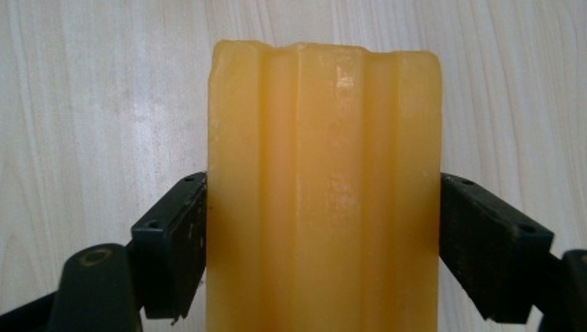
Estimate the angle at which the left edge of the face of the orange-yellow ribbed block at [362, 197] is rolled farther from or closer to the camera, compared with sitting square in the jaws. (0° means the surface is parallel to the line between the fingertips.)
7 deg closer

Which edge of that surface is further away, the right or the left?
right

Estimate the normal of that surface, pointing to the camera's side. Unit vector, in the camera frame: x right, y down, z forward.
(0.13, -0.01, -0.99)

